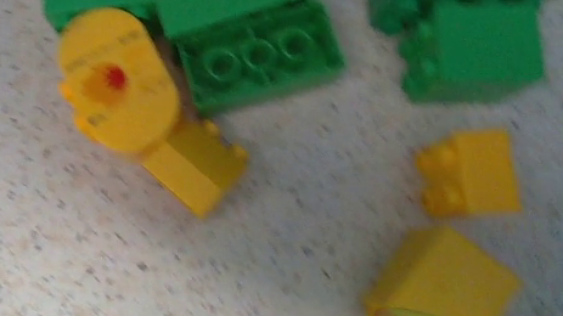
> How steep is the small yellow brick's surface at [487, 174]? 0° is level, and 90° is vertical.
2°
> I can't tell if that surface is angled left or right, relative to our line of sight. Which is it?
right
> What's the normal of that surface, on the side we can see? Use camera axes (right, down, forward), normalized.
[0.13, -0.15, -0.98]
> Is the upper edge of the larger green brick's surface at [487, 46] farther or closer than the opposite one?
farther
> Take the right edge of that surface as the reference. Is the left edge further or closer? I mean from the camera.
closer
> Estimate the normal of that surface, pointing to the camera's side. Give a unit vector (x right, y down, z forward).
[0.14, -0.16, -0.98]
